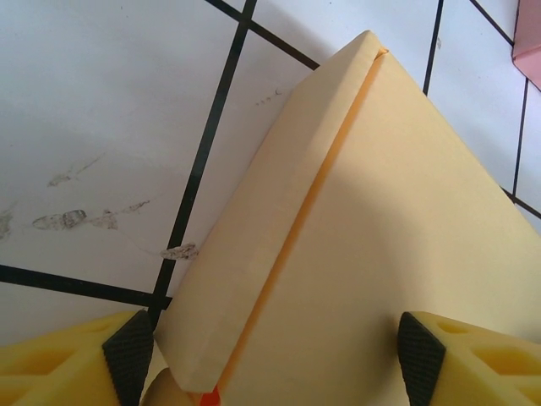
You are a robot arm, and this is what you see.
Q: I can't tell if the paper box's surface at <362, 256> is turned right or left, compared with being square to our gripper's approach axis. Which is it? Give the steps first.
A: Normal (right, down, forward): x=0.50, y=-0.03, z=-0.86
Fingers: x=0.00, y=-0.44, z=0.90
Result: right
